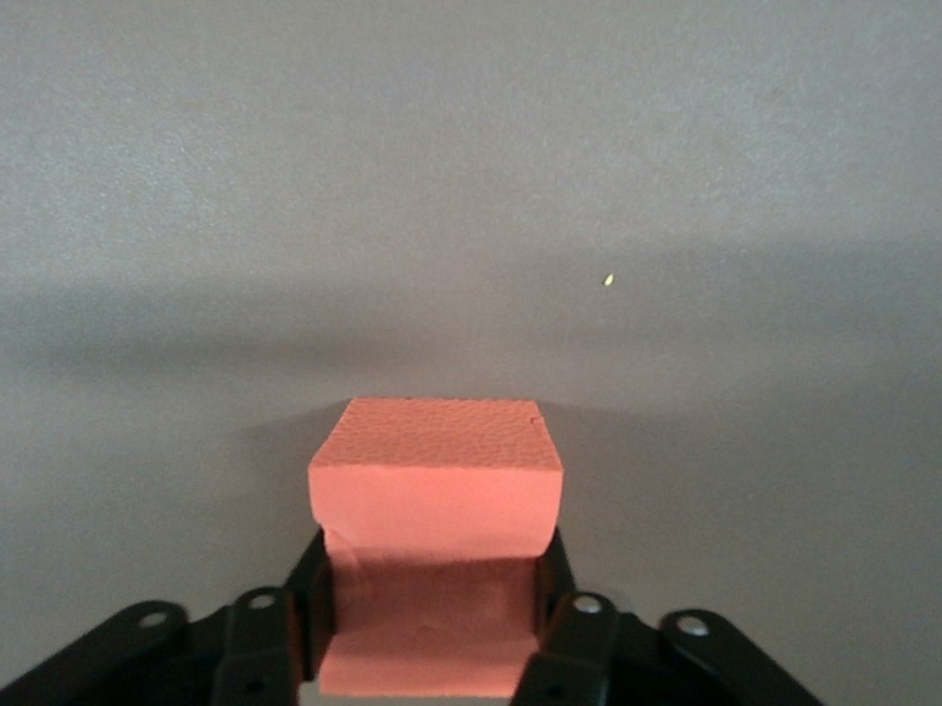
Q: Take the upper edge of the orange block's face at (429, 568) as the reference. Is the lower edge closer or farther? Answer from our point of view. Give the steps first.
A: Normal (right, down, forward): (0.01, 0.20, -0.98)
Result: farther
